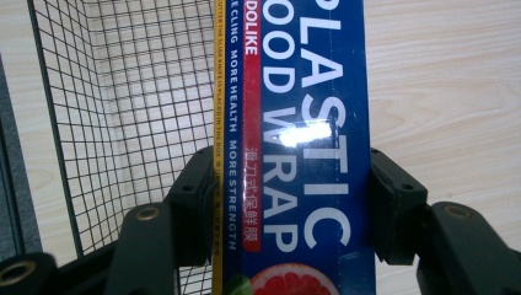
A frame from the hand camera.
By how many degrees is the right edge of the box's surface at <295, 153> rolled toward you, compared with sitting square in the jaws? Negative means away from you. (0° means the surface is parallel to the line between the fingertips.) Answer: -8
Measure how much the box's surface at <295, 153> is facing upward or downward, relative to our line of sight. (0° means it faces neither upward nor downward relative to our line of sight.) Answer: Upward by 8°.
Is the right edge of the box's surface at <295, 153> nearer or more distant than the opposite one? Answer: More distant.
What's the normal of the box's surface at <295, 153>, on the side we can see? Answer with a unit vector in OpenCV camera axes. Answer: x=0.14, y=-0.15, z=-0.98
